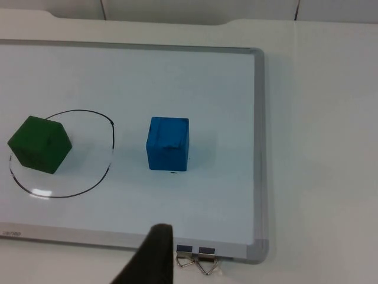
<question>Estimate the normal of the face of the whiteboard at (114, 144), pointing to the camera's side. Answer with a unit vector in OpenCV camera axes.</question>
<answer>[-0.04, -0.66, -0.75]</answer>
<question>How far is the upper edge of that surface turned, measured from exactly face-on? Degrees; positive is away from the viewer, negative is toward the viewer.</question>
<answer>42</answer>
